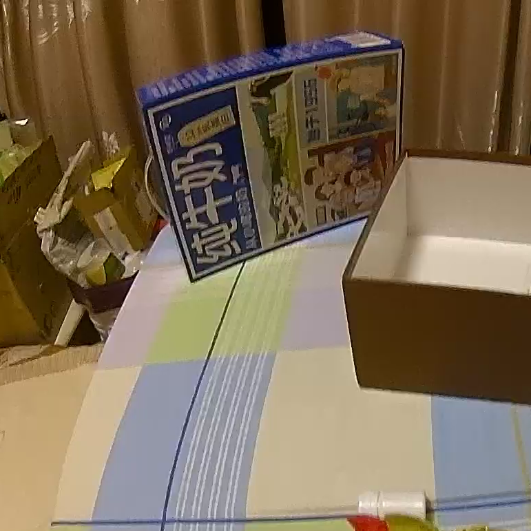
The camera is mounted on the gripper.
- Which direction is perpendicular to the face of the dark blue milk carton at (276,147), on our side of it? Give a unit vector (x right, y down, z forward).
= (0.31, 0.49, -0.81)
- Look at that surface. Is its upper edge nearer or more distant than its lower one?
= nearer
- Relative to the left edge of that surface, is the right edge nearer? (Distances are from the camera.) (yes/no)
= no
